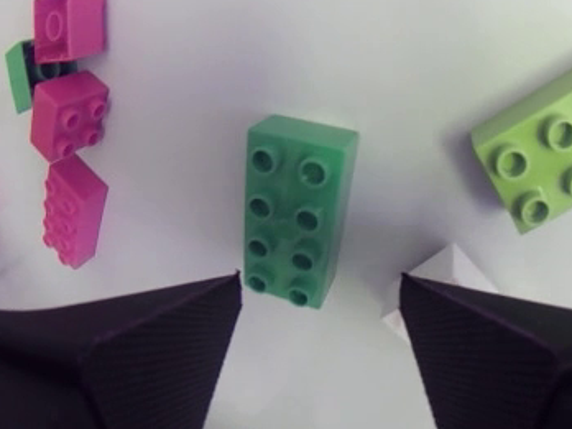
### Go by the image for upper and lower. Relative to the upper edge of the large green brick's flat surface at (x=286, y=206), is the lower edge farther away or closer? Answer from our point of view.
Farther away.

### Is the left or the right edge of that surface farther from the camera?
Left.

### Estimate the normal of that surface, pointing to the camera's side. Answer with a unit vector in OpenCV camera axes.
x=-0.40, y=0.43, z=-0.81

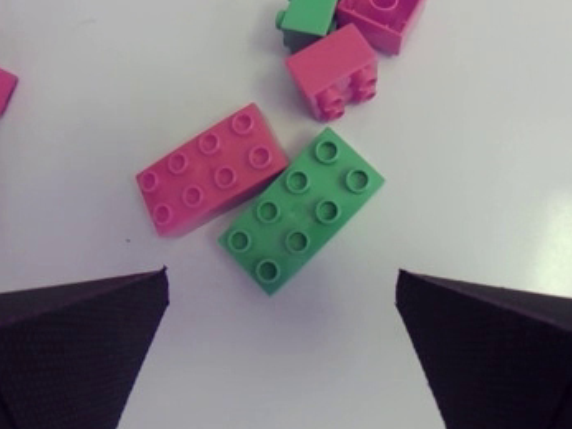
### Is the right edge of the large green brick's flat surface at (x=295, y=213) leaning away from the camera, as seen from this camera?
No.

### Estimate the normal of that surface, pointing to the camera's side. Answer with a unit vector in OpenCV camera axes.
x=-0.18, y=-0.05, z=-0.98

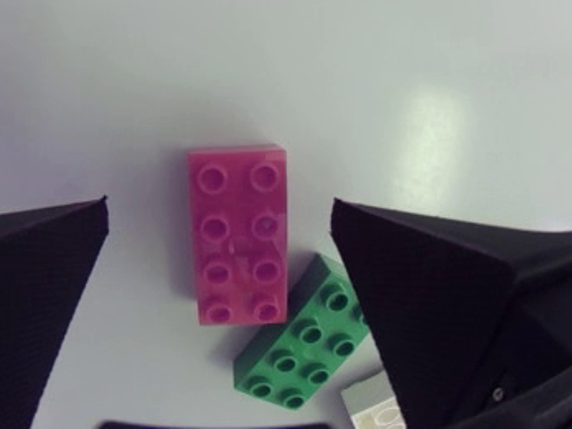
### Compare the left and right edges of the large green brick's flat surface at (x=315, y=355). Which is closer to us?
Left.

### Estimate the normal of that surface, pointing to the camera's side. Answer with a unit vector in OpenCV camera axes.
x=0.13, y=0.26, z=-0.96

